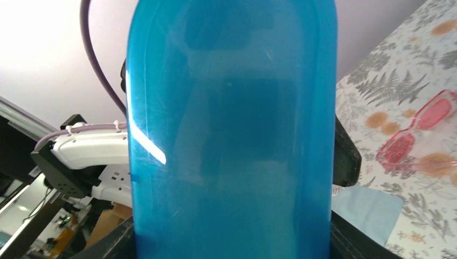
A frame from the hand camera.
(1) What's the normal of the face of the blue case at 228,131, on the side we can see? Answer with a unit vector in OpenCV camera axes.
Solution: x=-0.07, y=0.05, z=-1.00
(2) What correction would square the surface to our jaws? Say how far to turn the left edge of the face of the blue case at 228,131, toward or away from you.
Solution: Turn it toward me by 2 degrees
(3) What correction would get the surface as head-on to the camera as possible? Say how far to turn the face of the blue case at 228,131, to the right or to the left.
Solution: Turn it to the right by 4 degrees
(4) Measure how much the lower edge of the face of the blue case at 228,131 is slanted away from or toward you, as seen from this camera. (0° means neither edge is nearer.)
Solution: Away from me by 4 degrees
